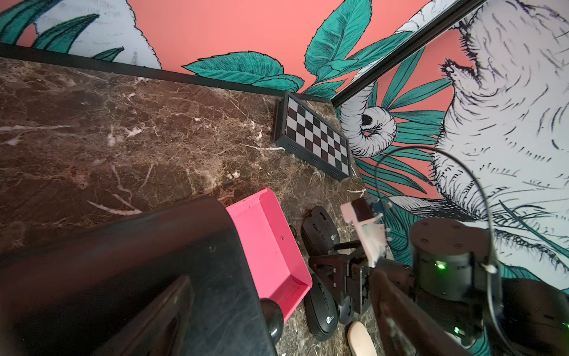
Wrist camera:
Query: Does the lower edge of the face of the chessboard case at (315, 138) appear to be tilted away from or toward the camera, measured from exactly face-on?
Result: toward
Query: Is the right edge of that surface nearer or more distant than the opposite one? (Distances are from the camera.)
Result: more distant
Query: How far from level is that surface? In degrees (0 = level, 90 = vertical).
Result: 0 degrees
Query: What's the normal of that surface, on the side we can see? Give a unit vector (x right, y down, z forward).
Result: (0.64, -0.31, -0.70)
